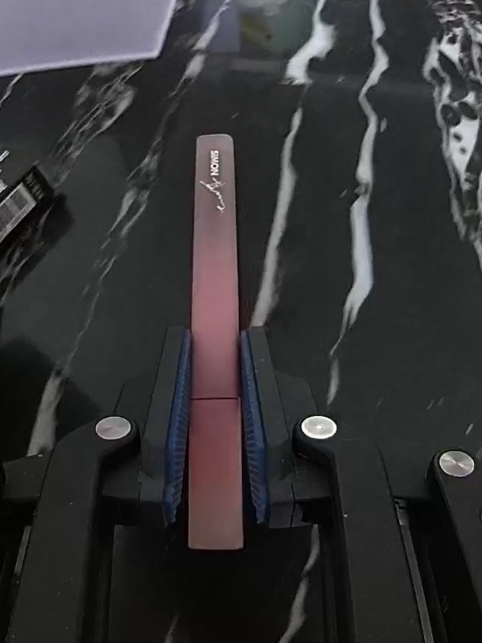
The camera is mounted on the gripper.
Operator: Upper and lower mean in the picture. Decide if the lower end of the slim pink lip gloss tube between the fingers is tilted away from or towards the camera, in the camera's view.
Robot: Towards the camera.
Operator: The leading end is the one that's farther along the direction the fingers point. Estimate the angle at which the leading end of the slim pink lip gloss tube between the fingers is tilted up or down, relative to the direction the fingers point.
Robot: 40° up.
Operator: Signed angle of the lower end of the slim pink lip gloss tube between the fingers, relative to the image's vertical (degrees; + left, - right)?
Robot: 0
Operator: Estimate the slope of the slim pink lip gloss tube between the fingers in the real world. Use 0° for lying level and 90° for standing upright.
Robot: 2°.
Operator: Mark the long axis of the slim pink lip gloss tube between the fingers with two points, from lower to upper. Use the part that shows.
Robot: (215, 549) and (213, 135)
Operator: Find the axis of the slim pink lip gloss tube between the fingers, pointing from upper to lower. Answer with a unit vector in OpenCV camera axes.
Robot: x=0.03, y=0.93, z=-0.37
